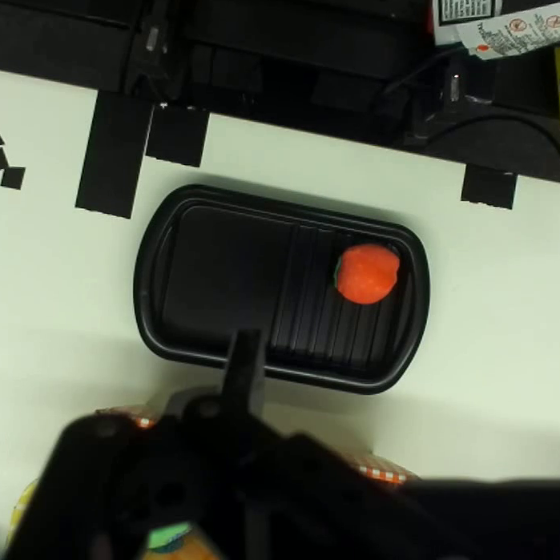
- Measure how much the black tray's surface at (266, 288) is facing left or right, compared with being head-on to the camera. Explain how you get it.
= Normal (right, down, forward): x=-0.01, y=0.08, z=-1.00
Result: Left by 2°.
